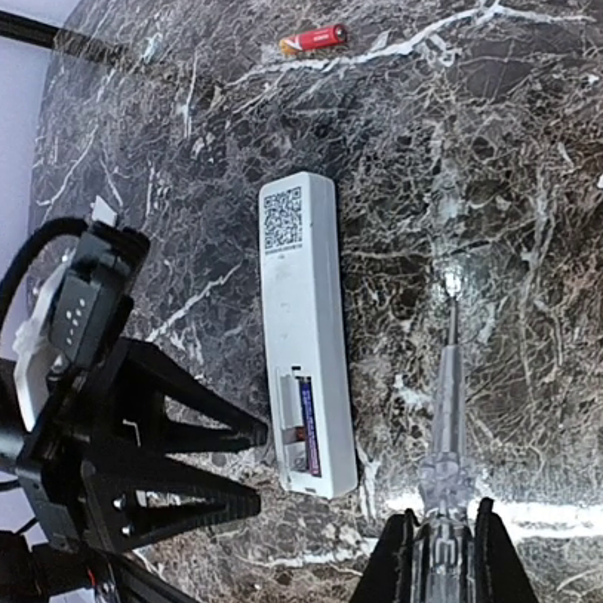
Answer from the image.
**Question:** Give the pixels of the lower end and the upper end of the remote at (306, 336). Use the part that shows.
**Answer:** (320, 499) and (301, 172)

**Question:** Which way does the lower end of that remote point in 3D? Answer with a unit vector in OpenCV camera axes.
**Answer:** (0.04, 1.00, -0.05)

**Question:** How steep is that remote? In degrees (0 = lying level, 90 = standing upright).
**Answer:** 0 degrees

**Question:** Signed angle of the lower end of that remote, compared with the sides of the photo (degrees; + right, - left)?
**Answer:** 3

